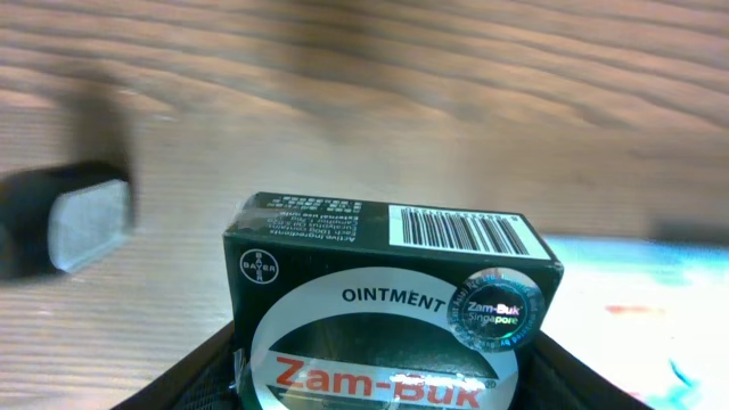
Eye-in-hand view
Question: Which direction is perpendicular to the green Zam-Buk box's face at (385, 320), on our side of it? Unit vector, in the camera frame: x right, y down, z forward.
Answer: x=-0.06, y=0.34, z=-0.94

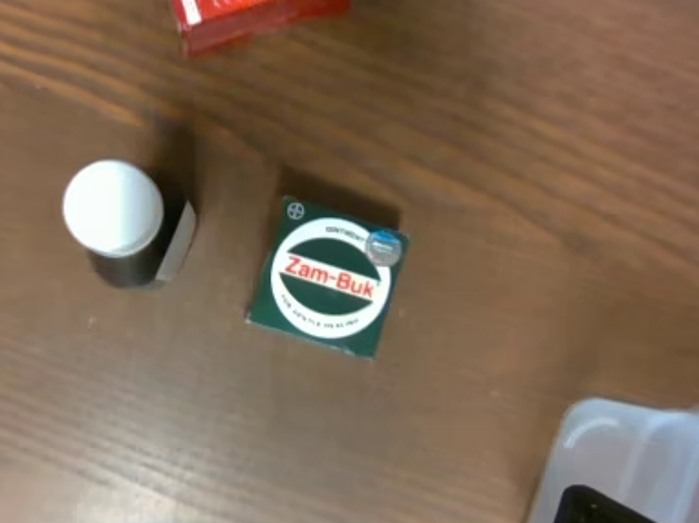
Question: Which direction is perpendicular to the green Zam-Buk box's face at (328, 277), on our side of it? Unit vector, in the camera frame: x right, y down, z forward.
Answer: x=0.19, y=-0.11, z=-0.98

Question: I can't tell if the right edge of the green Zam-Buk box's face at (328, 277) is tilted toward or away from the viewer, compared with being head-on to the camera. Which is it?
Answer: away

